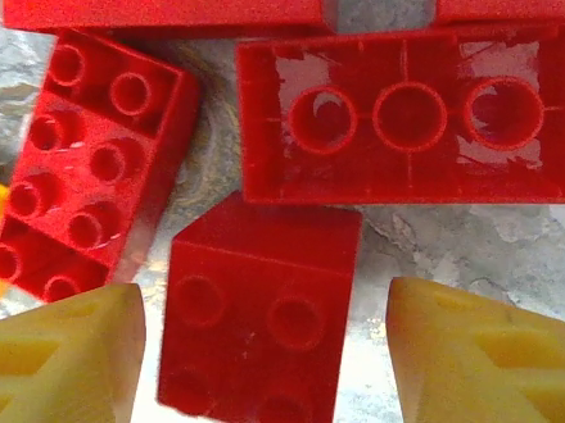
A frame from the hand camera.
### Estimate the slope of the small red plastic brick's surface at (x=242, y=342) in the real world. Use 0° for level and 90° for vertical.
3°

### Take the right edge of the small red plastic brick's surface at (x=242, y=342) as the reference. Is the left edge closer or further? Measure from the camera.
Further

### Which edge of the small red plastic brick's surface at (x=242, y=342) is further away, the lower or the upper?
The lower edge

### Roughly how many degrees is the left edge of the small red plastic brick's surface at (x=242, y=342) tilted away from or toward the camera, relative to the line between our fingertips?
Away from the camera by 13°

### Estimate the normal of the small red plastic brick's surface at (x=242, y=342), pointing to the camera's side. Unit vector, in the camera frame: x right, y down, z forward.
[-0.19, 0.21, -0.96]

